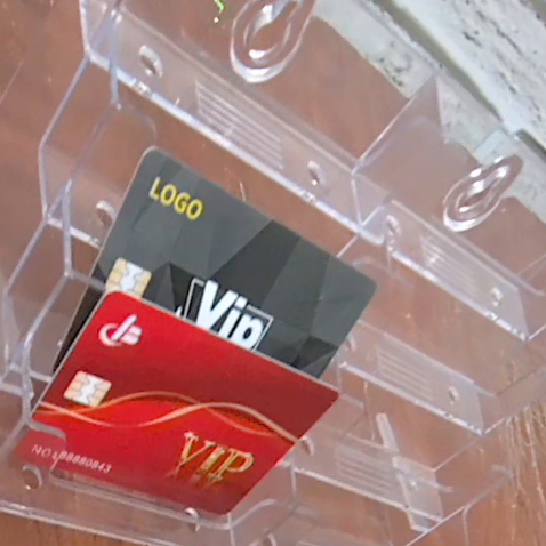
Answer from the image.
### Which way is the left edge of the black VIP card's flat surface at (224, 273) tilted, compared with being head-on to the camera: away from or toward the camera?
toward

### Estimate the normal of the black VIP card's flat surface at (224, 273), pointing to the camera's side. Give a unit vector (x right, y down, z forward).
(0.50, 0.31, -0.81)

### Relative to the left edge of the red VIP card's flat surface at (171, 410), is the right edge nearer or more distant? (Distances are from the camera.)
more distant

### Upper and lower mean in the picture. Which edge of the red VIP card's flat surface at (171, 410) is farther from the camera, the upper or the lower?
lower

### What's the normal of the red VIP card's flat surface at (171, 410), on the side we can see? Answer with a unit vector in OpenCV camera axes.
(0.36, 0.59, -0.72)

